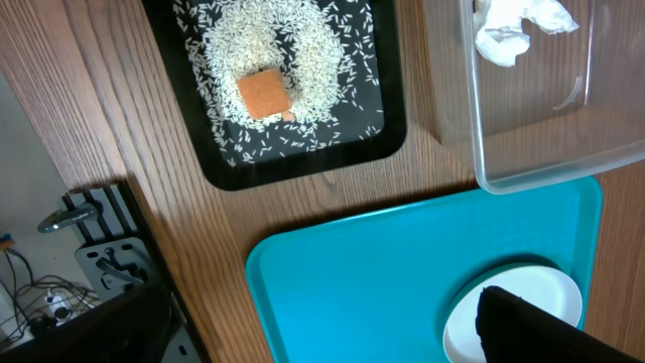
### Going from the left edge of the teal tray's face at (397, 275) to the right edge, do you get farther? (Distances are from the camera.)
Yes

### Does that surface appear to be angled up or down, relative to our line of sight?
Down

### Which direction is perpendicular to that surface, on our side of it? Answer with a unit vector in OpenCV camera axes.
(0.09, 0.35, -0.93)

